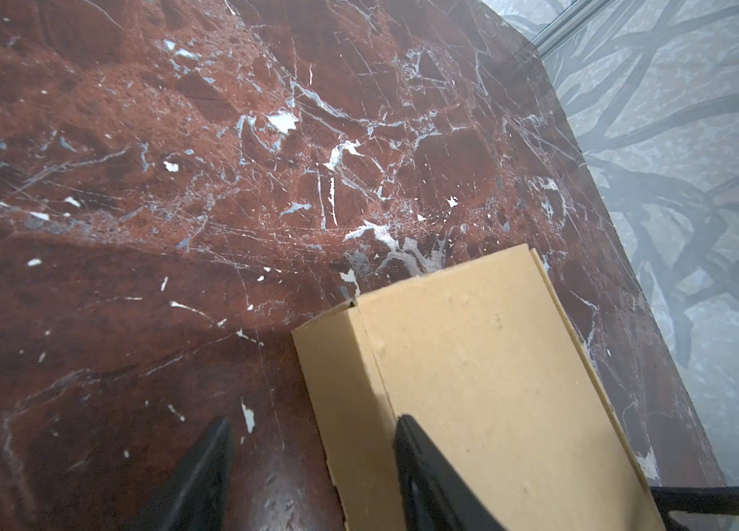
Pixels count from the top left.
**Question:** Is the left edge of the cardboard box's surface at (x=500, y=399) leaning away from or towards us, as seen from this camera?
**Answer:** Towards.

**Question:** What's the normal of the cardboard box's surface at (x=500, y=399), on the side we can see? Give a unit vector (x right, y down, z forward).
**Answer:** (0.61, -0.31, -0.73)

